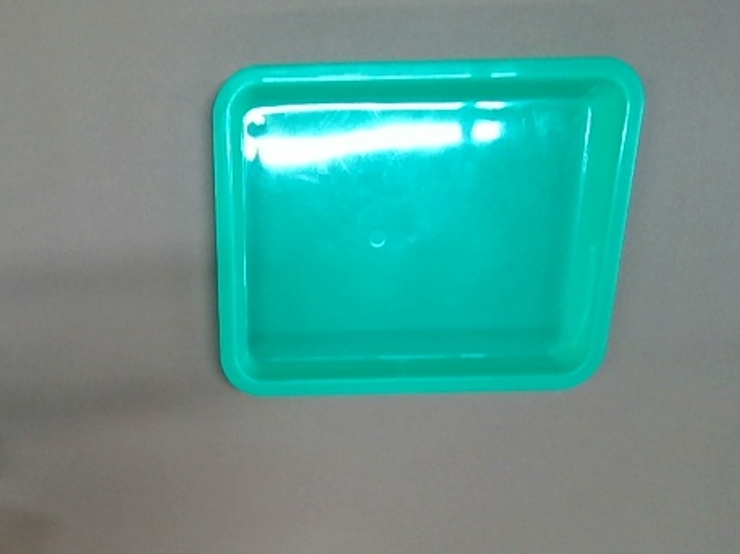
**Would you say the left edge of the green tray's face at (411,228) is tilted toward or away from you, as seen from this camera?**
Toward

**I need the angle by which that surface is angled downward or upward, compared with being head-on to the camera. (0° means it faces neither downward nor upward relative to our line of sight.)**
3 degrees down

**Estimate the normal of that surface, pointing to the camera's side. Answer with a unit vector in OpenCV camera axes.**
x=0.20, y=0.12, z=-0.97

